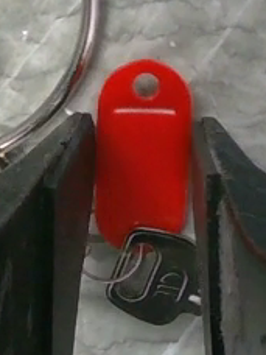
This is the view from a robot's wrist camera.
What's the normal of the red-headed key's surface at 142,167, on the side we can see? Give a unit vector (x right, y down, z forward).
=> (-0.10, 0.29, -0.95)
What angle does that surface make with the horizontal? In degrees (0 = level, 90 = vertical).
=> 5 deg.
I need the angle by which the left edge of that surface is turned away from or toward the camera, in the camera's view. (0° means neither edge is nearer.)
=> 5 deg away.
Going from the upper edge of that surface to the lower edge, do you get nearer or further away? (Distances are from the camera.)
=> Further away.
